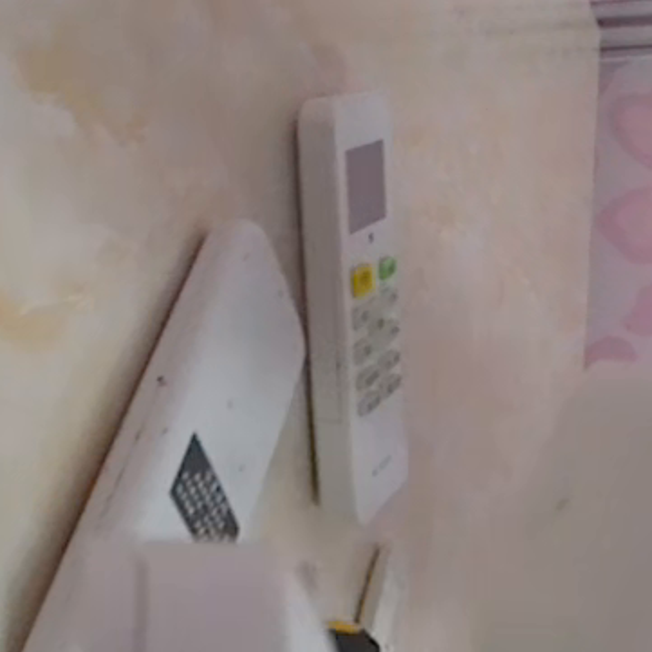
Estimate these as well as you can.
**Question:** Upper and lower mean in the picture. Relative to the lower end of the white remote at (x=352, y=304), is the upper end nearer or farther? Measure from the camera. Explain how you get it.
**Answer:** Ends: upper (x=341, y=93); lower (x=363, y=521)
Axis, lower to upper (right, down, forward): [-0.05, -0.98, -0.21]
Result: nearer

